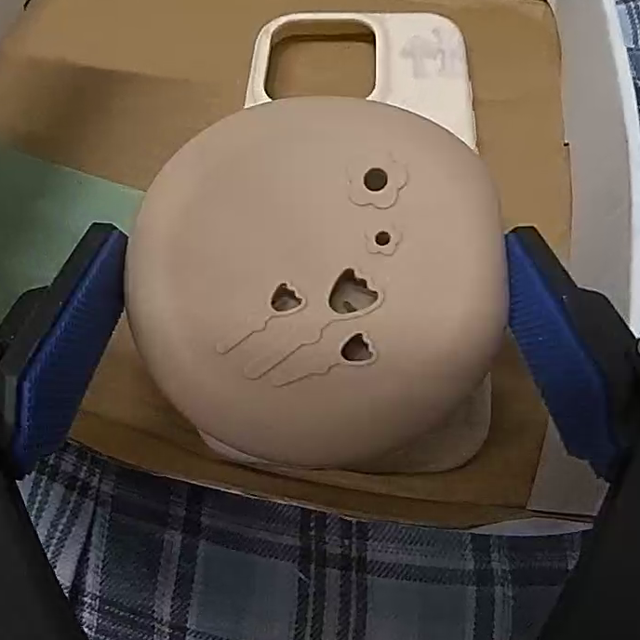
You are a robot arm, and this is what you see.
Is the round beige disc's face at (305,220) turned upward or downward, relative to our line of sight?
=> up
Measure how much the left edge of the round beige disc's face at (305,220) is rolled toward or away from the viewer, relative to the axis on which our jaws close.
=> 4 degrees away
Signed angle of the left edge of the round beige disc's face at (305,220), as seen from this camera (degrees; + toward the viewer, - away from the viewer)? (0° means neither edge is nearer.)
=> -4
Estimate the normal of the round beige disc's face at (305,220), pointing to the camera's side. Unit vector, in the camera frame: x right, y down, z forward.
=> [-0.04, -0.19, -0.98]
